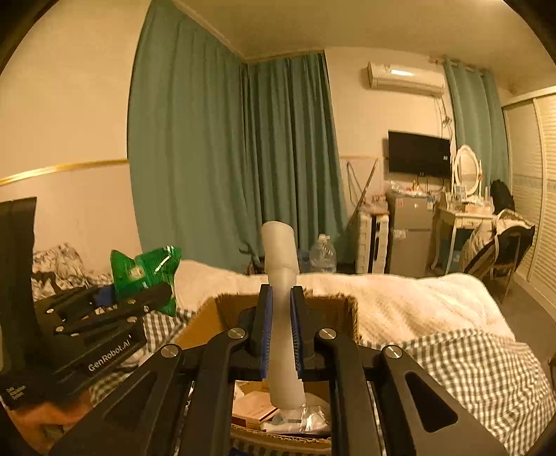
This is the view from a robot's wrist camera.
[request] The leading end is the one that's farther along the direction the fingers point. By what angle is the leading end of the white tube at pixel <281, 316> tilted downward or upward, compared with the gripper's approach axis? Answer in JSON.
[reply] {"direction": "up", "degrees": 56}
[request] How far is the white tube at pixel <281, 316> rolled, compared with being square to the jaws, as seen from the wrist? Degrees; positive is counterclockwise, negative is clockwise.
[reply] 2
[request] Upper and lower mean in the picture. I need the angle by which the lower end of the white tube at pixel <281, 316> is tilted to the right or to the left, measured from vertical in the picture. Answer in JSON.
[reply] {"direction": "right", "degrees": 1}
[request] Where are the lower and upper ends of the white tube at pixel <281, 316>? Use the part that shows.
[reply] <284, 410> and <279, 221>
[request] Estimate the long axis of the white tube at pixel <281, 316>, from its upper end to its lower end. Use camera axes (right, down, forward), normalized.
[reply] x=0.02, y=0.94, z=-0.35
